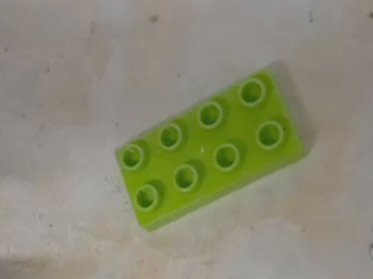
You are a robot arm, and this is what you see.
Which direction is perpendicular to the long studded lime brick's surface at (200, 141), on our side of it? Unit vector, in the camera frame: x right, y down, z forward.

(-0.34, -0.25, -0.91)

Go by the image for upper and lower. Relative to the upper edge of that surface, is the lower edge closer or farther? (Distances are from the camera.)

closer

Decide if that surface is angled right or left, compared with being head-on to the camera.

left

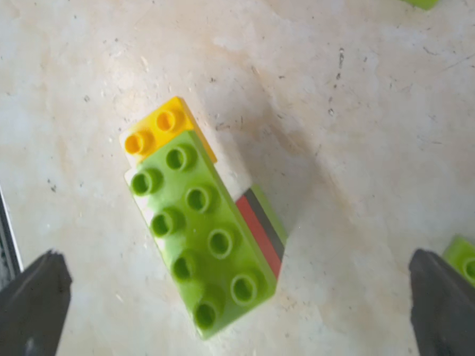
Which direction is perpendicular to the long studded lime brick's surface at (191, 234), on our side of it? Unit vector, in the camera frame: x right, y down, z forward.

(-0.14, 0.01, -0.99)

